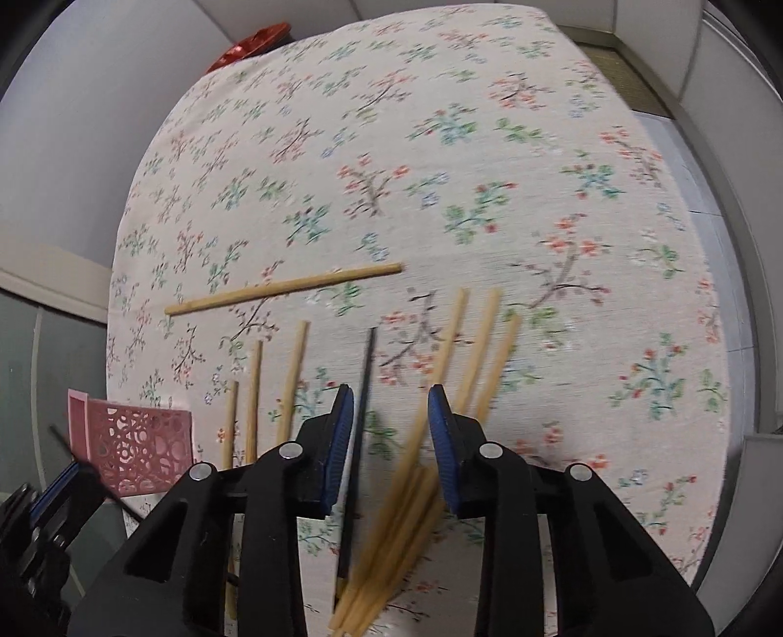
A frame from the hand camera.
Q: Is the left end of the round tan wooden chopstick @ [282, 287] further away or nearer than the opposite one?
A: further away
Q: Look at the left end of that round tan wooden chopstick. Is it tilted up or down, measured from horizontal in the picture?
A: down
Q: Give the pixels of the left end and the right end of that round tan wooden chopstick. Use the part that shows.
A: [164, 313] and [403, 267]
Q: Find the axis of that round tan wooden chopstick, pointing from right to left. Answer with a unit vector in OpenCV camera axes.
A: [-0.96, 0.10, 0.28]
